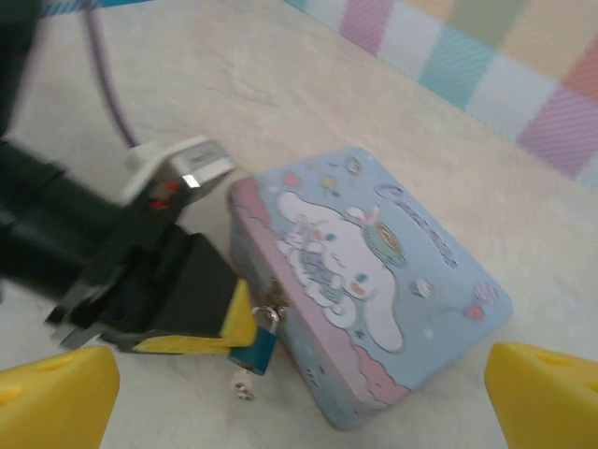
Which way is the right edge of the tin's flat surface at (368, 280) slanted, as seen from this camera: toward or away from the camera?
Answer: away
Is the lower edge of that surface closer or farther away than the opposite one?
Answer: closer
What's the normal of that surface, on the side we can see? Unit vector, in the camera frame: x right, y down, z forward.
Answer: [0.17, -0.62, -0.77]
